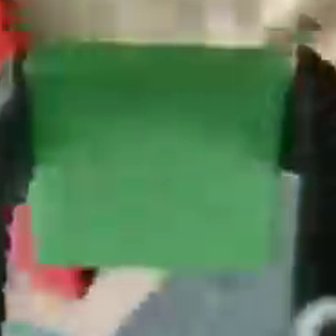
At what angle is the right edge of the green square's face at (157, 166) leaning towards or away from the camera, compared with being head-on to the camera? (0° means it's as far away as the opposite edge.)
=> towards by 2°
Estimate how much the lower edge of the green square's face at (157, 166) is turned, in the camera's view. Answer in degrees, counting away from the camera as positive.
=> 35
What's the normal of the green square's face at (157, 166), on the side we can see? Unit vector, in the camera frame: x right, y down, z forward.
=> (-0.01, 0.58, -0.82)
